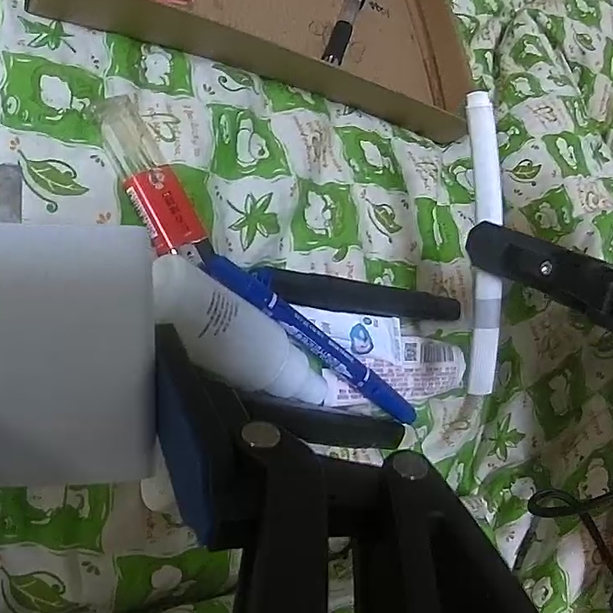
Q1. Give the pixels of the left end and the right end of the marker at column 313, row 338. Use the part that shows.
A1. column 209, row 256 and column 413, row 421

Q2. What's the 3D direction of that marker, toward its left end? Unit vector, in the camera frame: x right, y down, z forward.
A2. [-0.67, -0.54, -0.52]

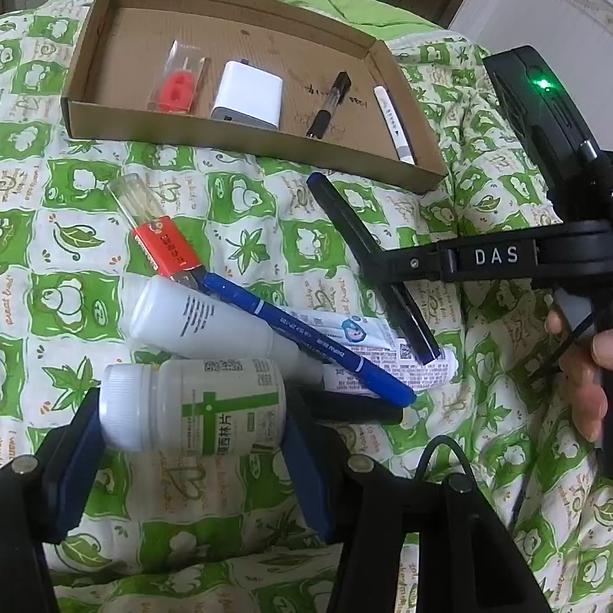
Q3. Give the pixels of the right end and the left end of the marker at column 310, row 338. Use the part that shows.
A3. column 414, row 401 and column 203, row 276

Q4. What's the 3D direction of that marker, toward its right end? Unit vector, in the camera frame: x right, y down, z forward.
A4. [0.82, 0.49, 0.28]

